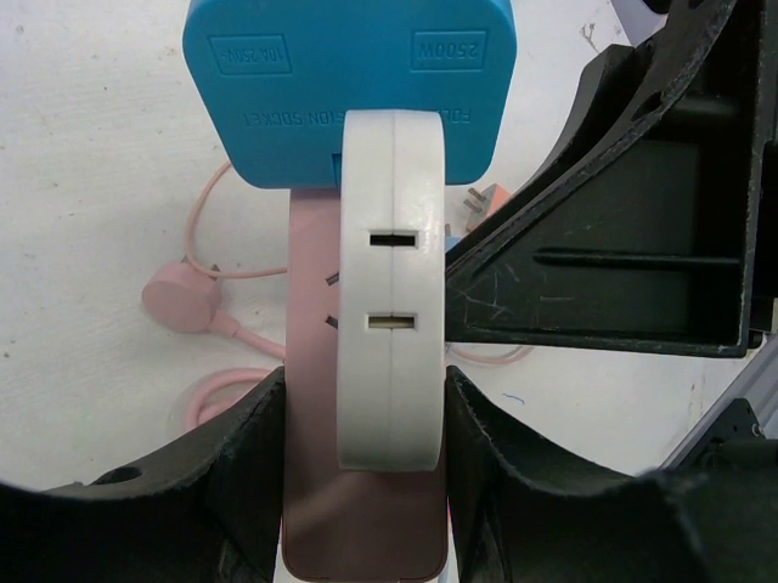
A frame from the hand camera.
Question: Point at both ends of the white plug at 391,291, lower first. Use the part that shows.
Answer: 391,471 and 391,109

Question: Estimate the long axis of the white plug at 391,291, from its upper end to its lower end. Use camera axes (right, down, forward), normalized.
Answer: x=0.00, y=1.00, z=-0.05

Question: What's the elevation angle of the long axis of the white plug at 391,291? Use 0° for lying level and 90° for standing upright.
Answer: 12°.

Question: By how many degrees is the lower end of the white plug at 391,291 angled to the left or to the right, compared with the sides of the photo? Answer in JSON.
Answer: {"direction": "none", "degrees": 0}

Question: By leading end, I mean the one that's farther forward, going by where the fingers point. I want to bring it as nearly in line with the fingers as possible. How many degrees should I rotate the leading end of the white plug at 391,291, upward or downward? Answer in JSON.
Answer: {"turn": "down", "degrees": 40}

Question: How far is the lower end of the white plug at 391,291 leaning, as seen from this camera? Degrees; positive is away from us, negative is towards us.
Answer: -3

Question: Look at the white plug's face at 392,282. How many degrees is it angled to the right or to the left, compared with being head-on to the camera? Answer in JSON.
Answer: {"direction": "right", "degrees": 1}

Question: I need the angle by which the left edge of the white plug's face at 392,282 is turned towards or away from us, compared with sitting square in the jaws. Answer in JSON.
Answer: {"direction": "towards", "degrees": 1}

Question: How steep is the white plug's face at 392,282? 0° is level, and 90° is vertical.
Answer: 31°.

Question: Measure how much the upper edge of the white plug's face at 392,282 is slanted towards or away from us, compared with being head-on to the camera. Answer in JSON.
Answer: {"direction": "away", "degrees": 4}

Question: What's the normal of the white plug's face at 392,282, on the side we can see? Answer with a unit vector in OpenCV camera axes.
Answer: x=0.01, y=-0.05, z=-1.00

